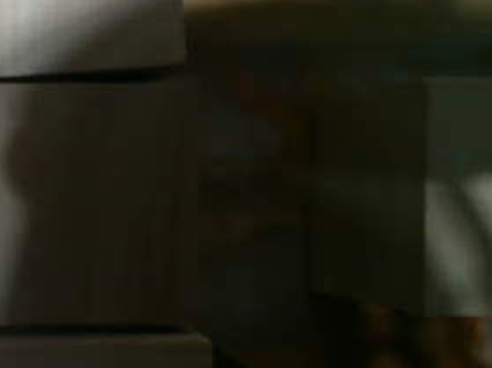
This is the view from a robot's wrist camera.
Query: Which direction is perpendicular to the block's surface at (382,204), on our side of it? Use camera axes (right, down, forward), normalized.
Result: (-0.92, -0.05, -0.38)
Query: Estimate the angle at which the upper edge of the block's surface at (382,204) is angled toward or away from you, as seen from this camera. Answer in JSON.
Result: {"direction": "away", "degrees": 4}
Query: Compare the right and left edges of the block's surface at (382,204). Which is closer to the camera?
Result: right
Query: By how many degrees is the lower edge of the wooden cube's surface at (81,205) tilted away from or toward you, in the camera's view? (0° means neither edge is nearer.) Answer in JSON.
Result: {"direction": "none", "degrees": 0}
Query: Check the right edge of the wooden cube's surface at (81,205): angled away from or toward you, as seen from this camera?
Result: away
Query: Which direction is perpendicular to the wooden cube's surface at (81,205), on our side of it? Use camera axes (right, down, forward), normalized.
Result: (0.37, -0.03, -0.93)
